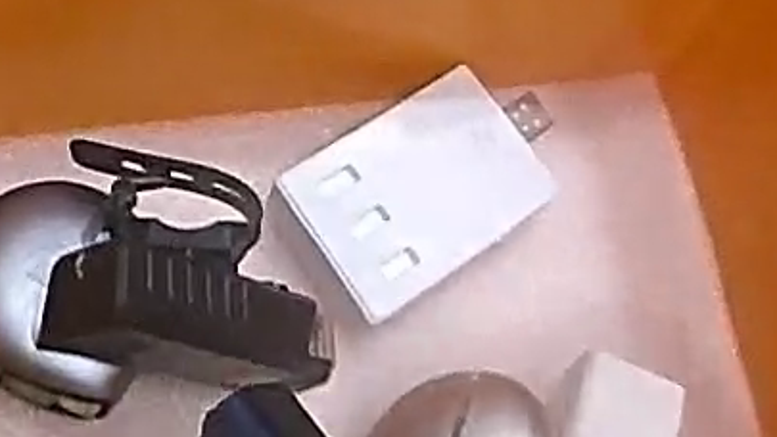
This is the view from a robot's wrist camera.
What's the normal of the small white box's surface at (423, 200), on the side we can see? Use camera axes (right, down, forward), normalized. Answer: (0.33, -0.39, -0.86)
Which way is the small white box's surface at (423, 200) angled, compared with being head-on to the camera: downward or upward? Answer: Upward
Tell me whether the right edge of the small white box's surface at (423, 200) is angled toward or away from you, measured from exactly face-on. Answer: Away from me
